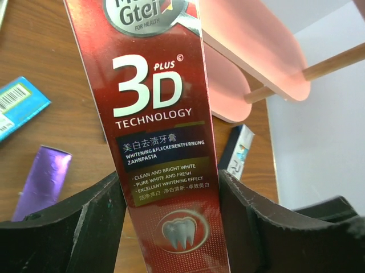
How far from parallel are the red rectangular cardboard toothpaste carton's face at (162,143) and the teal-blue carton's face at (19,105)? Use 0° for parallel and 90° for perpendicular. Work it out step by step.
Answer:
Normal (right, down, forward): (0.06, 0.31, -0.95)
Other normal: (0.62, -0.20, -0.76)
Result: 46°
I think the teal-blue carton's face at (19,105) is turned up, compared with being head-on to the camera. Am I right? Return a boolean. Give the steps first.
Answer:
Normal (right, down, forward): (0.62, -0.20, -0.76)
Result: true
